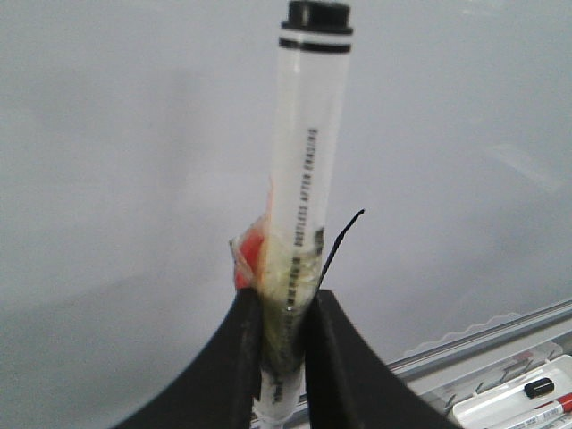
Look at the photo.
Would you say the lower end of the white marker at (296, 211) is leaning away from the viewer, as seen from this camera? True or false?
true
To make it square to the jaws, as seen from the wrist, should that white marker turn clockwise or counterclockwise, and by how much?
turn it 3° CCW
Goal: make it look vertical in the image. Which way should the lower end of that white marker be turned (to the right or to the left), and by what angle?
turn it 7° right
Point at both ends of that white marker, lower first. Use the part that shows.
(272, 427) and (321, 1)
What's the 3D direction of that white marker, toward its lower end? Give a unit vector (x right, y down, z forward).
[-0.10, 0.92, 0.39]
